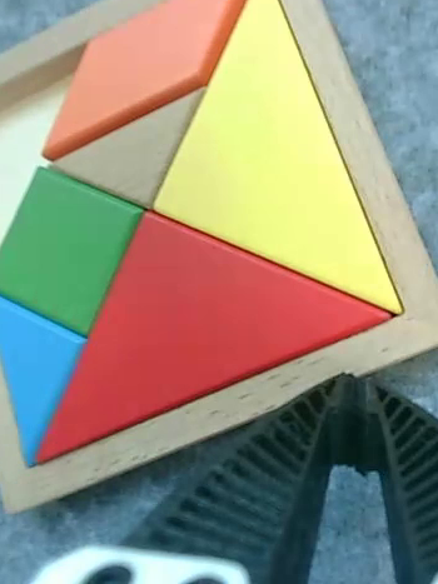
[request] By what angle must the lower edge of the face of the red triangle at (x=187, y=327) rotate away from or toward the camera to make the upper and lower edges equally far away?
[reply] Turn it 1° away from the camera.
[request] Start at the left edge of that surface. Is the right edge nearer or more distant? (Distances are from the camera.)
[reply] Nearer.
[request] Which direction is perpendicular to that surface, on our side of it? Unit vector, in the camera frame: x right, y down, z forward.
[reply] (-0.42, -0.07, -0.91)
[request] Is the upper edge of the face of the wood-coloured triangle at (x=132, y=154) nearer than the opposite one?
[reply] No.
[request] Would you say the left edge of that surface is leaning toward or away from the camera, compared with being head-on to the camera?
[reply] Away from the camera.
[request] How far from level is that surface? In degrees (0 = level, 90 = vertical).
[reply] 1°.
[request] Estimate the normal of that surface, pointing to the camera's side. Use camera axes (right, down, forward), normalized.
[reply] (-0.45, -0.12, -0.89)
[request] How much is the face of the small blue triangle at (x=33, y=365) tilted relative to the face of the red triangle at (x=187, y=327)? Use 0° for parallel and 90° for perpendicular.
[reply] 2°.
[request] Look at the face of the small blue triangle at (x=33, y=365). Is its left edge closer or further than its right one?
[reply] Further.
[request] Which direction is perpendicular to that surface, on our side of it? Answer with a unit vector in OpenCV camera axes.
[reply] (-0.44, -0.09, -0.89)
